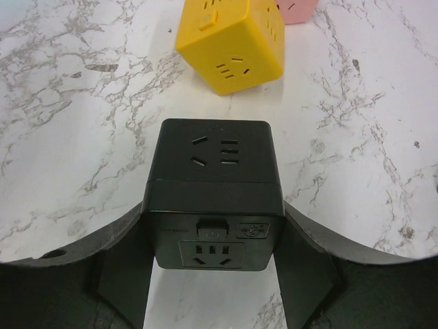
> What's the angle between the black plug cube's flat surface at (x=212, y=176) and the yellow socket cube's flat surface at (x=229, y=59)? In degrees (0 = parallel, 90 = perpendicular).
74°
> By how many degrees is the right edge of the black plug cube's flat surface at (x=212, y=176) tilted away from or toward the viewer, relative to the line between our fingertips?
2° away from the viewer
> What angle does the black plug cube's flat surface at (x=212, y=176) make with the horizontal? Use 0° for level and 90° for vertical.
18°
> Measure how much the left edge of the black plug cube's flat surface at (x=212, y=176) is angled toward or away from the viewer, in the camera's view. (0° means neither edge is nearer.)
1° toward the viewer
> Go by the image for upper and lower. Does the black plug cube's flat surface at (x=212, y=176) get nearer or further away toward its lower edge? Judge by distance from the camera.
Nearer
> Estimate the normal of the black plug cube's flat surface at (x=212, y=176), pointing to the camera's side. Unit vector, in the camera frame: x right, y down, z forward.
(0.03, -0.61, -0.79)
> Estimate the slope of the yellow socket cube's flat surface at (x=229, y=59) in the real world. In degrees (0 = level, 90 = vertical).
90°
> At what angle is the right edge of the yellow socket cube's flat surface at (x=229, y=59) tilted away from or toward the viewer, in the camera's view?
7° toward the viewer
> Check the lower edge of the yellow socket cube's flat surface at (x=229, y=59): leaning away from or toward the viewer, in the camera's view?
Away from the viewer
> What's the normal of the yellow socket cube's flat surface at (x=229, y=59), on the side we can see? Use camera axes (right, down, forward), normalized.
(-0.10, 0.92, -0.37)
